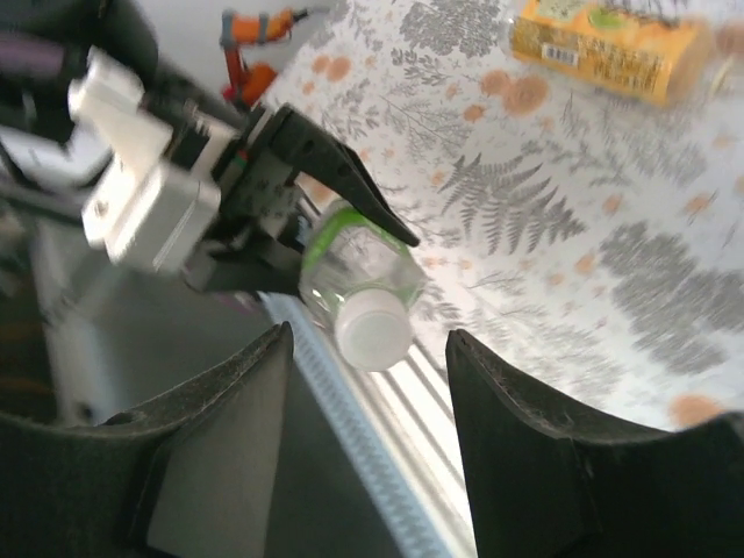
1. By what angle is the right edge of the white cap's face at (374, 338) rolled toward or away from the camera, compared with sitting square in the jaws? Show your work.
Normal (right, down, forward): x=0.09, y=0.31, z=-0.95
Line between the fingertips: x=1.00, y=0.00, z=-0.01
Result: 6 degrees away from the camera
